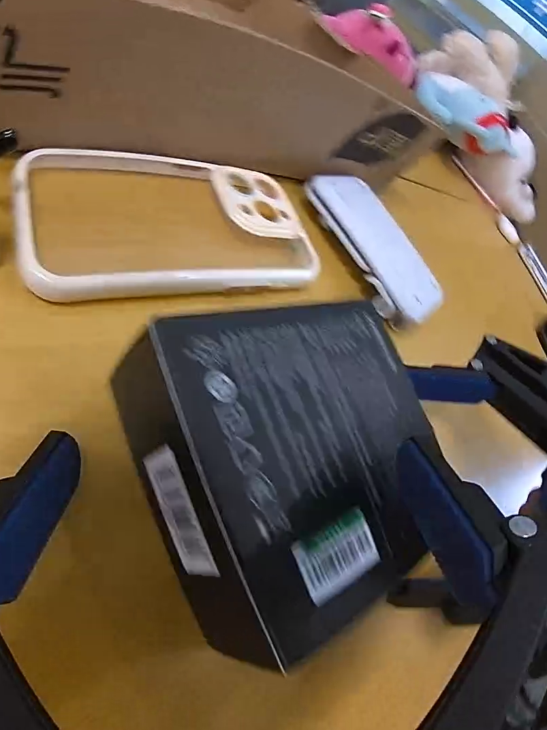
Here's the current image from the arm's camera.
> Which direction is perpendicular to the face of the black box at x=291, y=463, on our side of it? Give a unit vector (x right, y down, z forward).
[0.58, -0.35, -0.74]
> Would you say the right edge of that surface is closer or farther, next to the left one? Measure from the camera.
farther
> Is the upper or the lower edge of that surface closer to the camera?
lower
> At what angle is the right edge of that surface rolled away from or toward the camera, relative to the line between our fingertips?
away by 30 degrees
